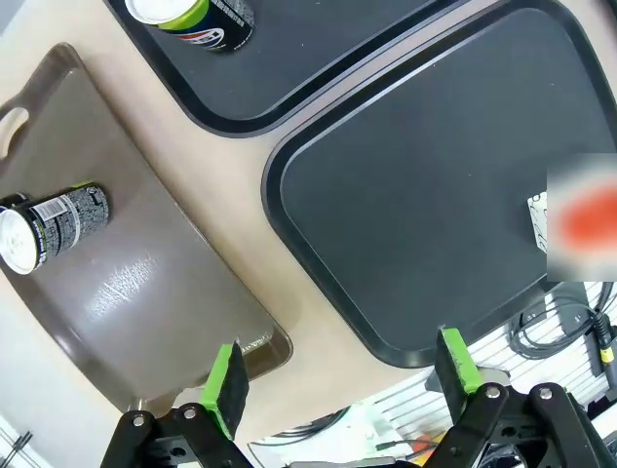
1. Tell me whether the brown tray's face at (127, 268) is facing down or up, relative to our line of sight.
Down
